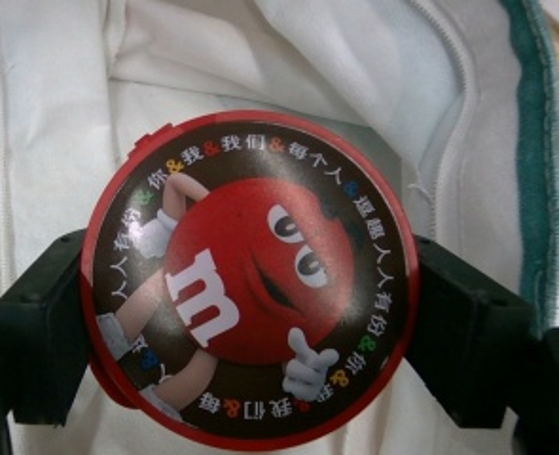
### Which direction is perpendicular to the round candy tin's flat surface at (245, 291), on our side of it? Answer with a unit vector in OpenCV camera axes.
x=0.20, y=0.00, z=-0.98

